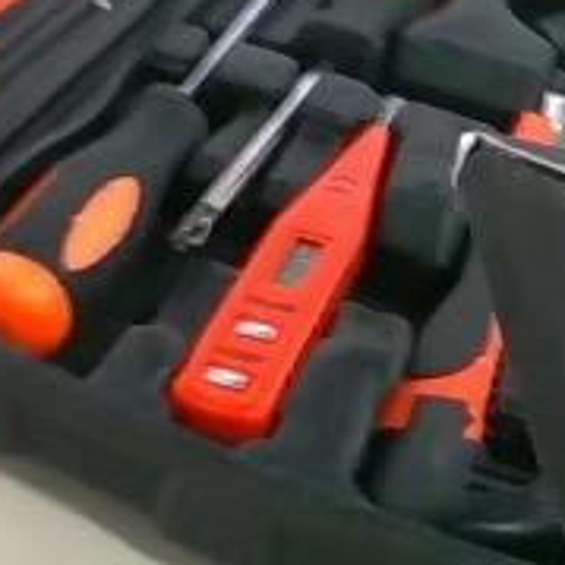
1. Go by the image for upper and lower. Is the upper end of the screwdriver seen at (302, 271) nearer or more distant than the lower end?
more distant
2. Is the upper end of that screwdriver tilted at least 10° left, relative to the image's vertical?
no
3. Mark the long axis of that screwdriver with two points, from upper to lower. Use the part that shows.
(398, 102) and (207, 438)
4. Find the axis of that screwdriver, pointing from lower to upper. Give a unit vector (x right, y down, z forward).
(0.31, -0.53, 0.79)
